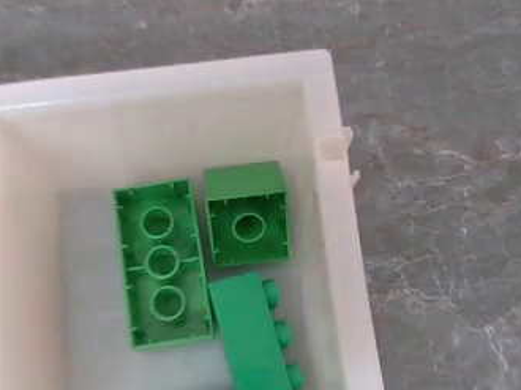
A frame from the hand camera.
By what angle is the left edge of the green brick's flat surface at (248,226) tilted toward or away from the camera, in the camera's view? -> Toward by 5°
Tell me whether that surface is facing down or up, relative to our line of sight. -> Down
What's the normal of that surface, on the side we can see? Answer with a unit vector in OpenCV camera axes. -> x=0.11, y=0.16, z=-0.98
